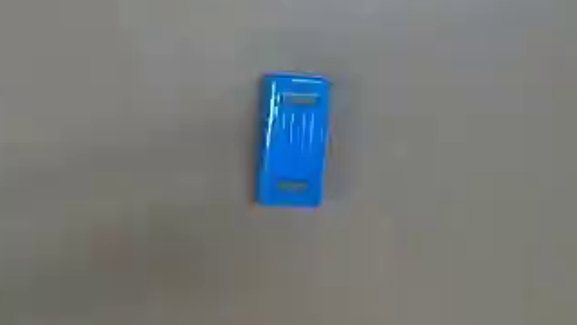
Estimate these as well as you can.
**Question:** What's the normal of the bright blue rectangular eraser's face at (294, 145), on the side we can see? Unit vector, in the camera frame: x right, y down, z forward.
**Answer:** [0.08, 0.20, -0.98]

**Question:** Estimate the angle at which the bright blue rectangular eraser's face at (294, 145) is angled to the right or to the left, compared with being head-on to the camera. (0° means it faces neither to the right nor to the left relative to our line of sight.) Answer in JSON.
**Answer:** {"direction": "right", "degrees": 5}

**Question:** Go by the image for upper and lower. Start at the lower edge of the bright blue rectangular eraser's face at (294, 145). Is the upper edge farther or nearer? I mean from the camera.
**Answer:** Nearer

